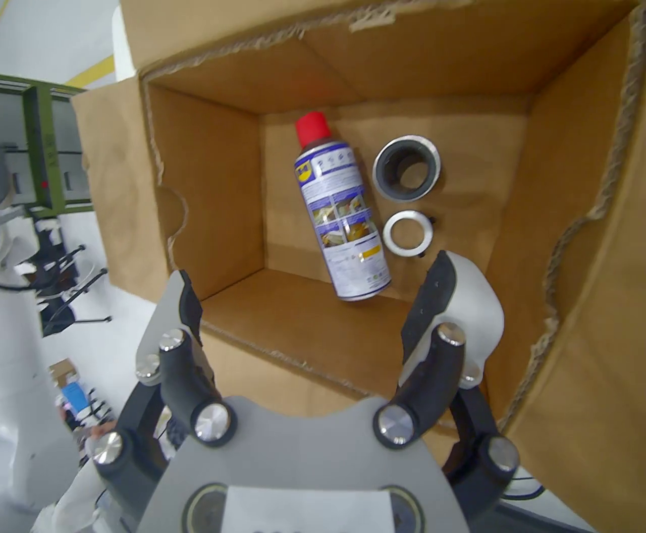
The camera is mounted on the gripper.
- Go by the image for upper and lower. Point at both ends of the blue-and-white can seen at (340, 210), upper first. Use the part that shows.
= (309, 113) and (367, 299)
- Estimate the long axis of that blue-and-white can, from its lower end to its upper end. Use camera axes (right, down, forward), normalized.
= x=-0.30, y=-0.94, z=-0.18
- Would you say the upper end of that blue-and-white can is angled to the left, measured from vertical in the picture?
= Yes
